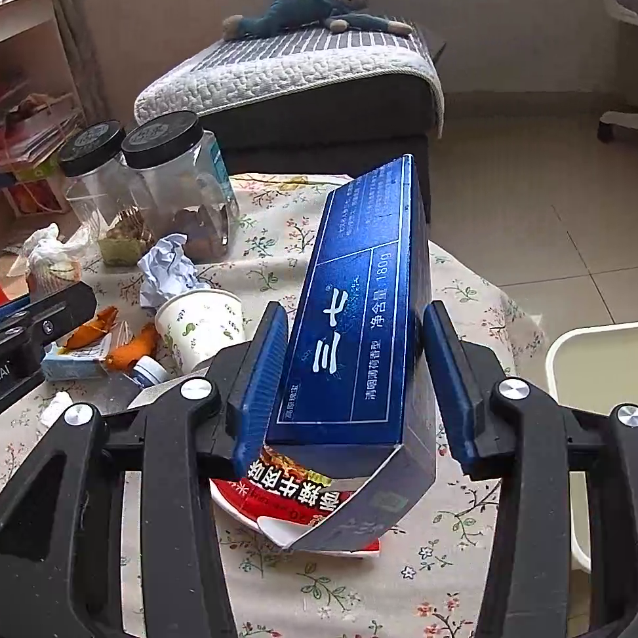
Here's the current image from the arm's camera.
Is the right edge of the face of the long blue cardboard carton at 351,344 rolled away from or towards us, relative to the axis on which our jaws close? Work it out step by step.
Normal (right, down, forward): [-0.43, -0.60, -0.68]
Line between the fingertips: [1.00, 0.01, -0.09]
Result: Towards us
